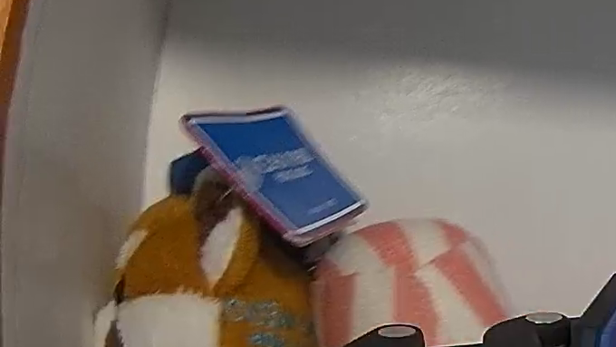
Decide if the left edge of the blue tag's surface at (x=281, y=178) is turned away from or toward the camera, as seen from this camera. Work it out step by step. Normal (right, down, forward): [0.61, -0.72, -0.34]
Result: Toward the camera
